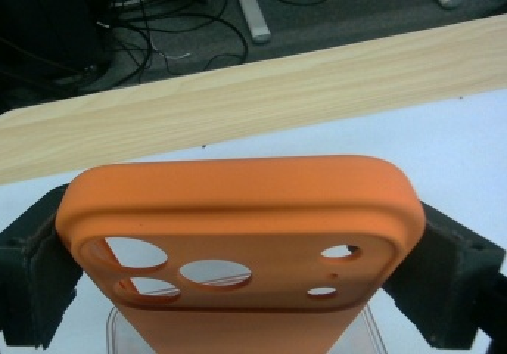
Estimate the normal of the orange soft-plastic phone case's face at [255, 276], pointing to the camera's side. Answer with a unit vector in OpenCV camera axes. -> x=0.06, y=0.70, z=-0.71
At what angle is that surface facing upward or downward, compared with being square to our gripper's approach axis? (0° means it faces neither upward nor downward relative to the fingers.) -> 27° down.
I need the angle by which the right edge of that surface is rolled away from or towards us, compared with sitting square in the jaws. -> 4° towards.
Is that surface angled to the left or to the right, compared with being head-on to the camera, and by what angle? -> 4° right.
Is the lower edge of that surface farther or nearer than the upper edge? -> Farther.
